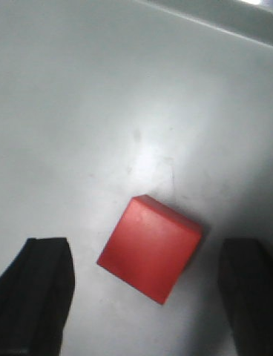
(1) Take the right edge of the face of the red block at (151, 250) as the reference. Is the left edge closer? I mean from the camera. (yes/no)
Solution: No.
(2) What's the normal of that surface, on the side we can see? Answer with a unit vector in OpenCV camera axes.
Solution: (-0.22, -0.05, -0.97)
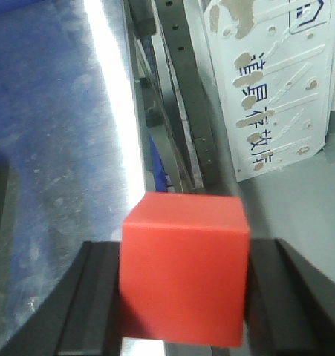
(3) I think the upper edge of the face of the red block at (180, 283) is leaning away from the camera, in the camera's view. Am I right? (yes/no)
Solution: No.
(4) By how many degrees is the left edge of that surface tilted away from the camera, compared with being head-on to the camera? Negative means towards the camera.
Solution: 4
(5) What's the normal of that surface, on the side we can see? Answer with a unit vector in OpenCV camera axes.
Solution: (-0.09, 0.20, -0.97)
